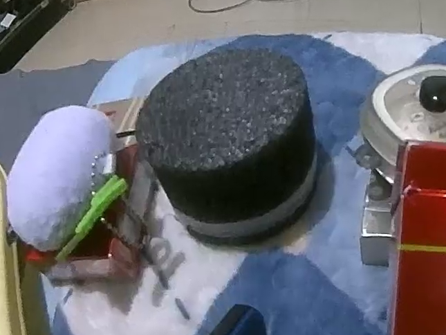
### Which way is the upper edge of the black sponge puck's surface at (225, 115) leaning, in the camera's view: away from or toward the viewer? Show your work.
Normal (right, down, forward): x=-0.25, y=-0.62, z=-0.74
Result: away

